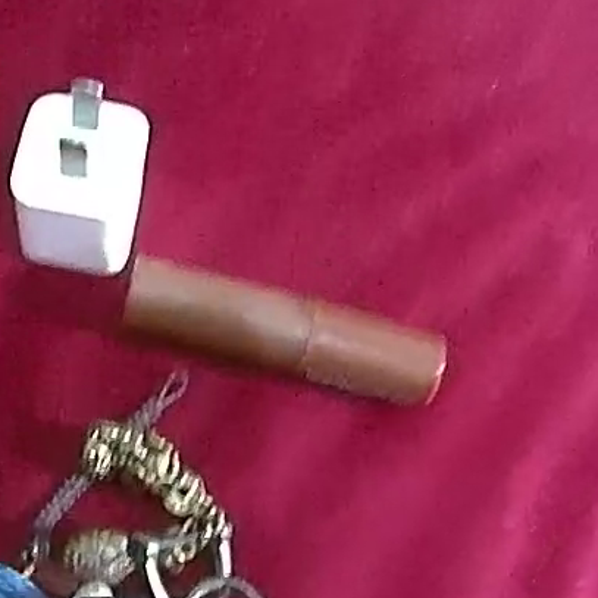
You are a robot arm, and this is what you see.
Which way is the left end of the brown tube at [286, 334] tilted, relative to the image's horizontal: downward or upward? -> up
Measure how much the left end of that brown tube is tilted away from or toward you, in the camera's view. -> 9 degrees toward
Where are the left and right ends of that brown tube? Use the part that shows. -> [129, 290] and [441, 380]
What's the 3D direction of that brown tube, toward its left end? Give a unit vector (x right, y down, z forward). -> x=-0.95, y=-0.27, z=-0.15
